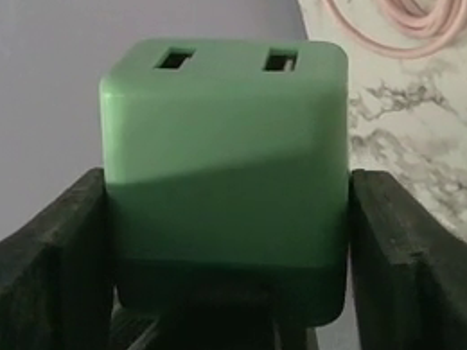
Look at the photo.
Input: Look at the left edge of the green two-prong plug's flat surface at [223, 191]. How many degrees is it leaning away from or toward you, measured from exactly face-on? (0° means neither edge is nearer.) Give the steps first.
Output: Normal (right, down, forward): [-0.11, 0.36, -0.93]
Result: 7° away.
